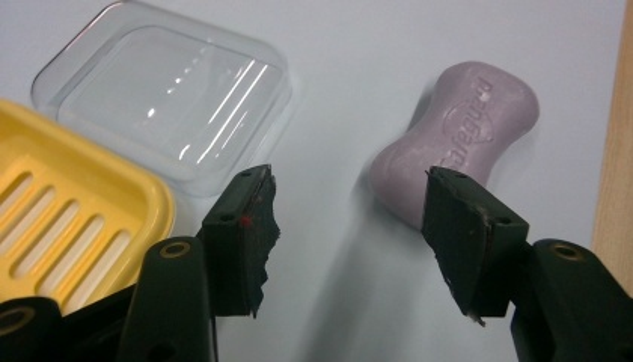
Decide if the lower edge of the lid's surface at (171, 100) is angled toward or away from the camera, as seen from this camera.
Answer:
toward
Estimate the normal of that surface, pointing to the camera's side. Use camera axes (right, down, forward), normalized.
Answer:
x=-0.06, y=-0.40, z=-0.91
